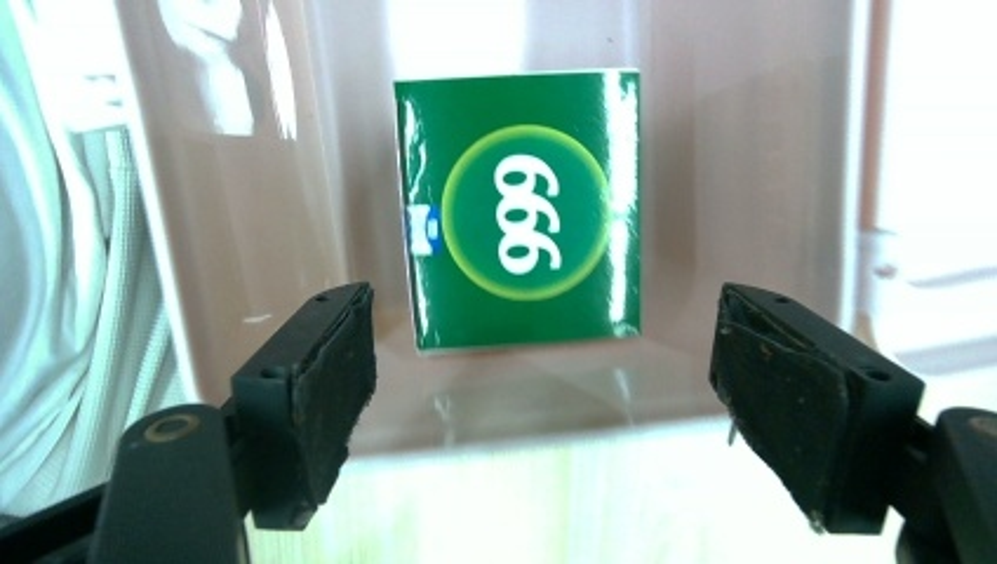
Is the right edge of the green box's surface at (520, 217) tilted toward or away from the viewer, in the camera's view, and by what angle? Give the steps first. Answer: Normal (right, down, forward): (0.03, 0.19, -0.98)
Result: 4 deg away
